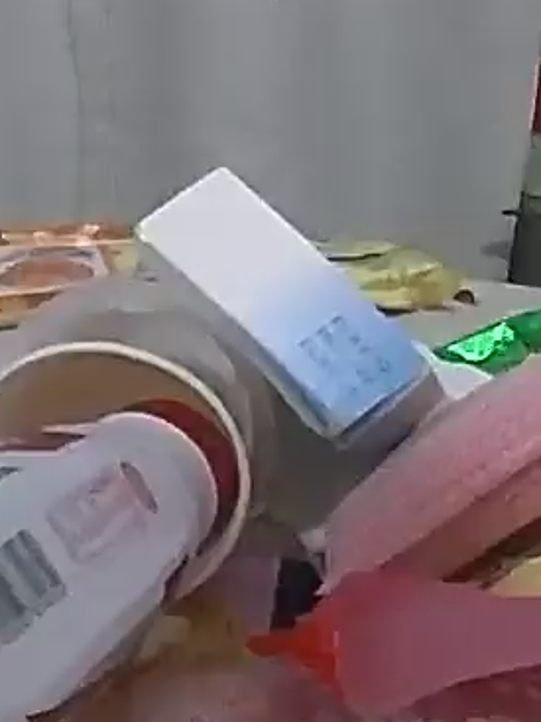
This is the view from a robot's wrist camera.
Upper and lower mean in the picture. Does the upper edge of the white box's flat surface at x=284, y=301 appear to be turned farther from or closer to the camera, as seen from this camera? farther from the camera
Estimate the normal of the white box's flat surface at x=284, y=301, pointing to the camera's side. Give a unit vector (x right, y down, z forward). [0.08, -0.39, -0.92]
